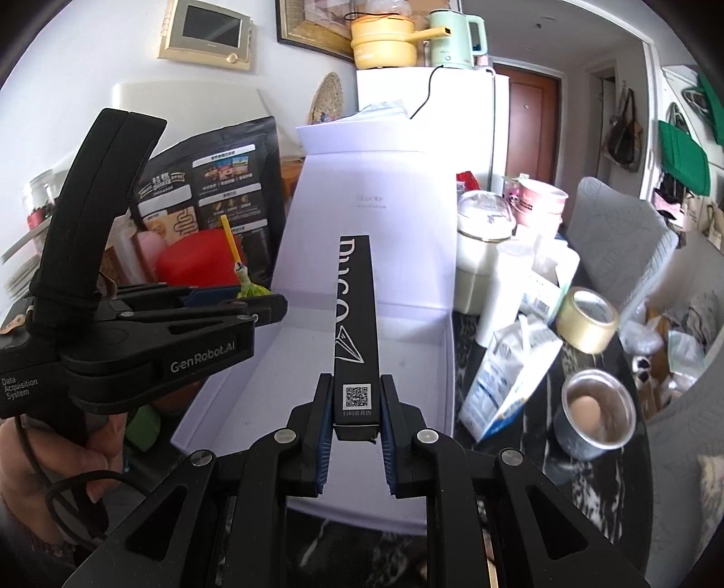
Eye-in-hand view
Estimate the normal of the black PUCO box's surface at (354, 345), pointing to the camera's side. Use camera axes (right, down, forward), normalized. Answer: [-0.05, -0.69, -0.73]
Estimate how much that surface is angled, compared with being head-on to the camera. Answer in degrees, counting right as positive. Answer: -5
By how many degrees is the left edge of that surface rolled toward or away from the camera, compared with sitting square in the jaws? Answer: away from the camera by 4 degrees
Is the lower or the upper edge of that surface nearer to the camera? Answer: the lower edge
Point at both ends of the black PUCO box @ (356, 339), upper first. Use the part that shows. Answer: (353, 235) and (359, 442)
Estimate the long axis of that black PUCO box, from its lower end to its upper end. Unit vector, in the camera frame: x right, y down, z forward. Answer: [-0.04, -0.73, 0.69]
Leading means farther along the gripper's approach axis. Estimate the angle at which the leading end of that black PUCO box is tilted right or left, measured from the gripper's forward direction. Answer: left by 1 degree
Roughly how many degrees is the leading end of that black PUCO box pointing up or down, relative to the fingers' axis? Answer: up by 35 degrees
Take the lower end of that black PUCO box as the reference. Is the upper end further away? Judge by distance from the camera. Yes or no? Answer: yes
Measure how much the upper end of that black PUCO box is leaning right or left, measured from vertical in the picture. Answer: left by 2 degrees
